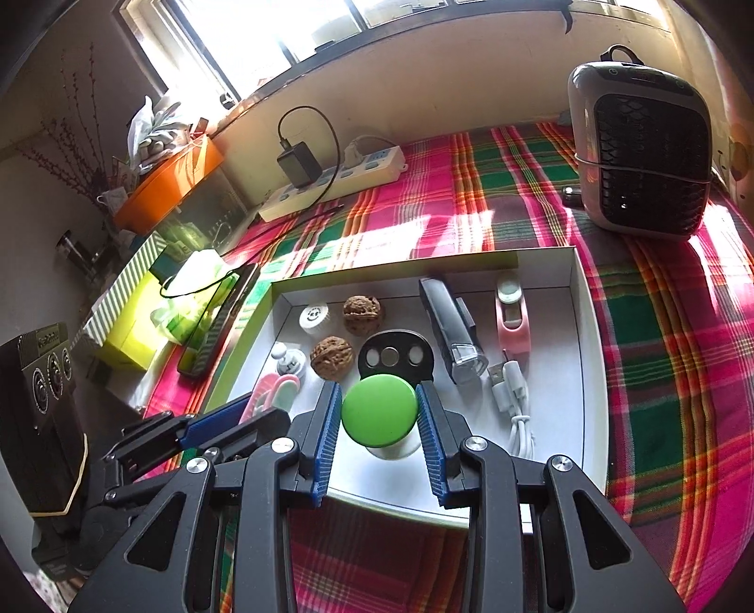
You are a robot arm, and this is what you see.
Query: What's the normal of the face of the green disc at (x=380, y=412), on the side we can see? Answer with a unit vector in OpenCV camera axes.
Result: x=-0.19, y=-0.62, z=-0.76
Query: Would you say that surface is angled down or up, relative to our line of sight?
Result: Up.
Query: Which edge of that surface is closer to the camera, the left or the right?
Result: Right.
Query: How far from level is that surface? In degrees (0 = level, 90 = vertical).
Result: 13 deg.
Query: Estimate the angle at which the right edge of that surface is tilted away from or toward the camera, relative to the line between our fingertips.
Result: Toward by 12 deg.
